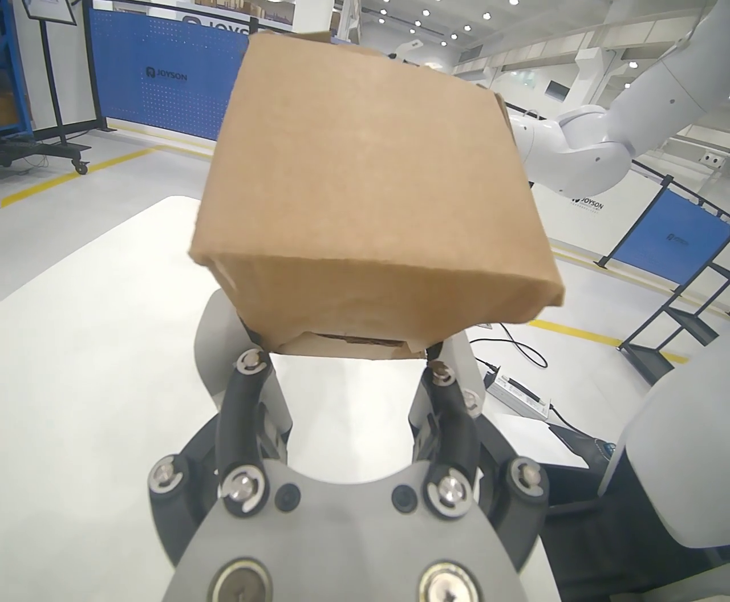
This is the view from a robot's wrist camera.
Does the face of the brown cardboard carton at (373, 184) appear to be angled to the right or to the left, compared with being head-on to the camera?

Right

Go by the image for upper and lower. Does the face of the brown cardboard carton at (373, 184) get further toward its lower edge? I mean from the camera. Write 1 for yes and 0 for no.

0

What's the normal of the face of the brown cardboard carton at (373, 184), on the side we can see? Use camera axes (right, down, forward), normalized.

(0.17, -0.34, -0.93)

